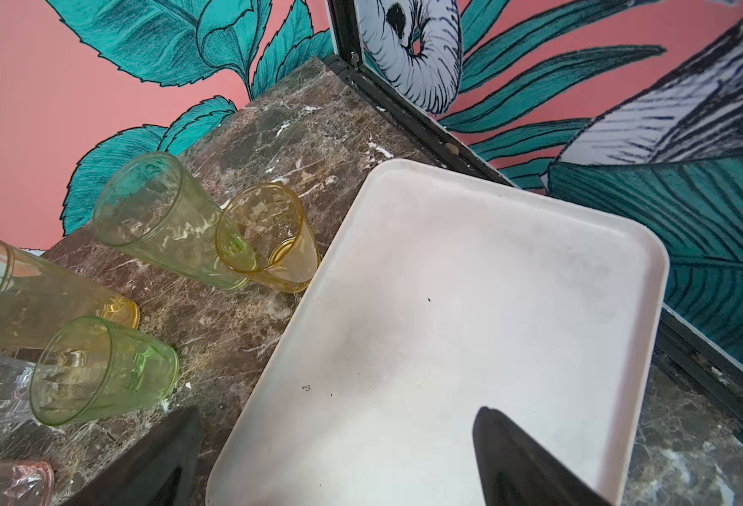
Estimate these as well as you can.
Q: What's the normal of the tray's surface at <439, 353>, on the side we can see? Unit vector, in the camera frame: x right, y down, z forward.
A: (-0.14, -0.41, -0.90)
